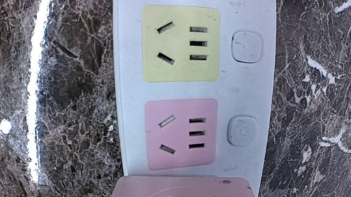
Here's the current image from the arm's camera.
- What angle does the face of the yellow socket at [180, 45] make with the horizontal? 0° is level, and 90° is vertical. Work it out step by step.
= Normal (right, down, forward): (0.20, 0.15, -0.97)
Up: (0.20, 0.15, -0.97)
Result: 0 degrees
